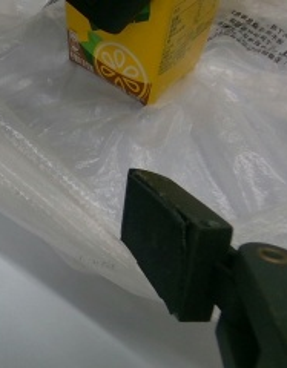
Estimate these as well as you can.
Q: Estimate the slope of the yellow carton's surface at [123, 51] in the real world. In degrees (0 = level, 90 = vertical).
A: 89 deg.
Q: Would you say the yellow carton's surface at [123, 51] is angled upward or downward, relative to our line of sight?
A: Downward.
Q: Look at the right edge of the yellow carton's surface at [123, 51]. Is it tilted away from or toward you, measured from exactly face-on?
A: Toward me.
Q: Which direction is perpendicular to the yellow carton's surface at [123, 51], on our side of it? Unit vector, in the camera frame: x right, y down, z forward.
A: (-0.67, 0.62, -0.42)
